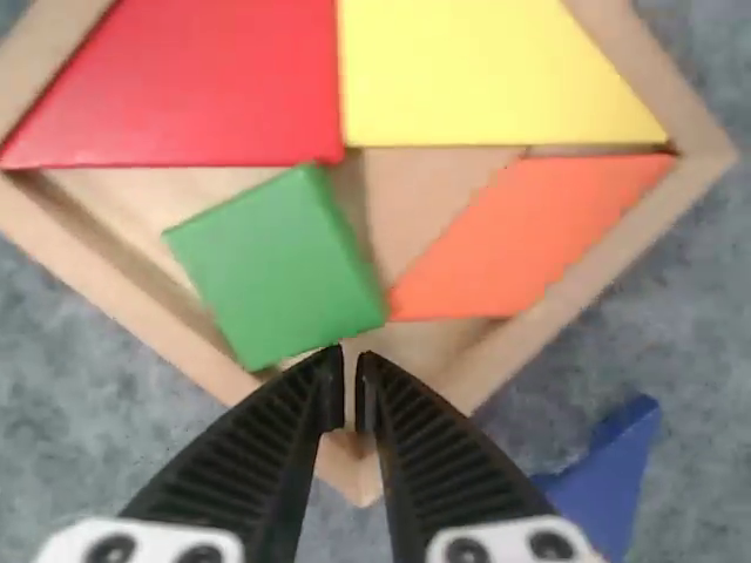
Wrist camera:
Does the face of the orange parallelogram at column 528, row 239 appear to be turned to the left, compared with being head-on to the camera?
No
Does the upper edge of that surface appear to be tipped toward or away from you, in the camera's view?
Toward
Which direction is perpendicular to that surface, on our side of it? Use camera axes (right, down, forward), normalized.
x=0.07, y=0.28, z=-0.96
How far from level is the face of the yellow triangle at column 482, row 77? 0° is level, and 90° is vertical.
4°
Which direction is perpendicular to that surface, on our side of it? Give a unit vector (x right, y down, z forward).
x=0.05, y=0.26, z=-0.97
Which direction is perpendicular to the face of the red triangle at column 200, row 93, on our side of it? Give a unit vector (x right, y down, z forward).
x=0.07, y=0.22, z=-0.97
